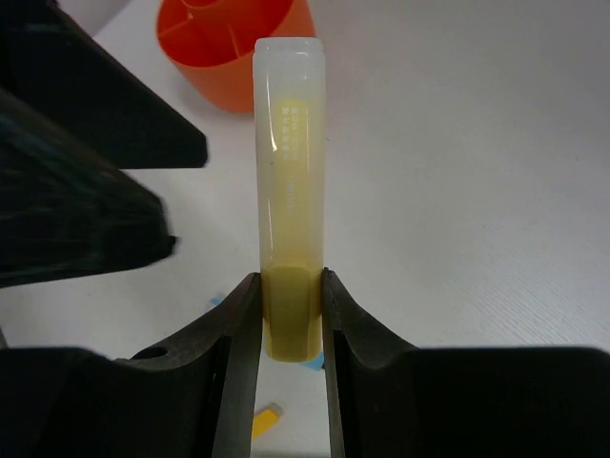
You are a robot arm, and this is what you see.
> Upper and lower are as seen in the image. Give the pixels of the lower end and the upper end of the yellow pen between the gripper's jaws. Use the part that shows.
(292, 361) and (287, 37)
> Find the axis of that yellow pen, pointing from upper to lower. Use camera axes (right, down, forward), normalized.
[0.01, 0.99, 0.14]
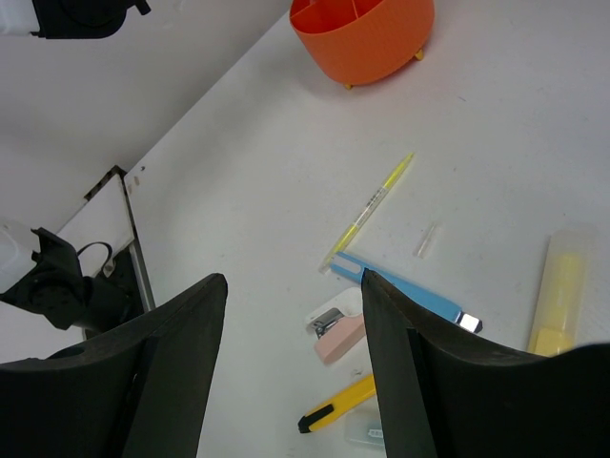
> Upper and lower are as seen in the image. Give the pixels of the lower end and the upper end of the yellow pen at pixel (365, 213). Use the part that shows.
(319, 271) and (413, 153)
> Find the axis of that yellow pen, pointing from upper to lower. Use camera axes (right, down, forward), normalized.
[-0.62, 0.79, 0.01]
